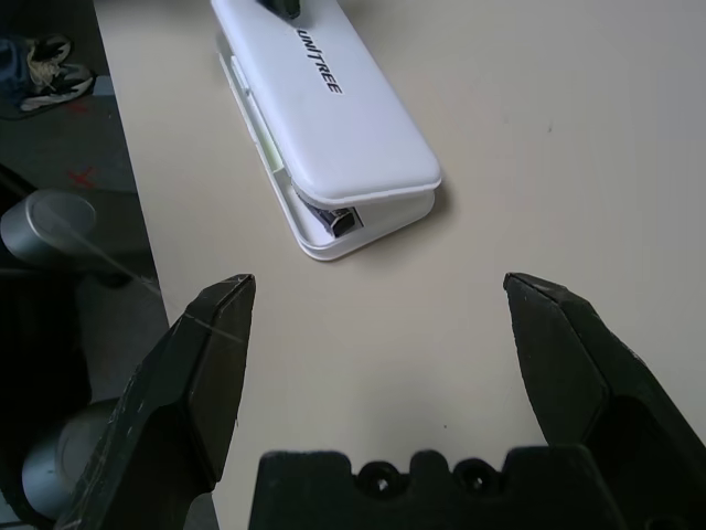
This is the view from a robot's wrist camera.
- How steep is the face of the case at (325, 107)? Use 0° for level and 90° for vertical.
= 31 degrees
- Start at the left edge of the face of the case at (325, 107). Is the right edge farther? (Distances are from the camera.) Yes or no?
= yes
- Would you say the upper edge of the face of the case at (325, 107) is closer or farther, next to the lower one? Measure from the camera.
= farther
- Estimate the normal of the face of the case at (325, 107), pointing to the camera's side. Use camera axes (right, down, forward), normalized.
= x=0.37, y=-0.50, z=-0.78
